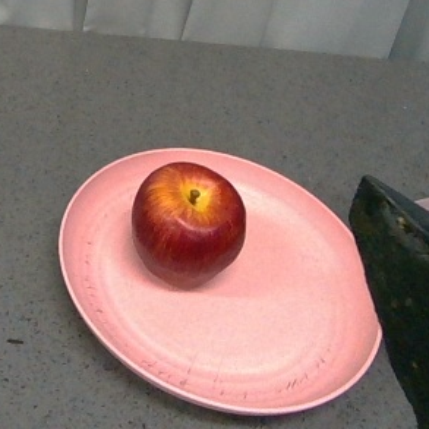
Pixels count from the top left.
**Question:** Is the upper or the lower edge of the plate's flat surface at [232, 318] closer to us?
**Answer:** lower

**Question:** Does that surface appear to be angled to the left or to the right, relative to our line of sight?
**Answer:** right

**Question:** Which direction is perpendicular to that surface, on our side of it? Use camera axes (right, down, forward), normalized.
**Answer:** [0.23, -0.69, -0.69]

